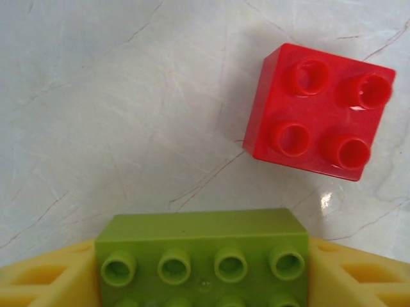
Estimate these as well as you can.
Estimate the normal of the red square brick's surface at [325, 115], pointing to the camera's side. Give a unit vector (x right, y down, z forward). (0.01, 0.17, -0.99)
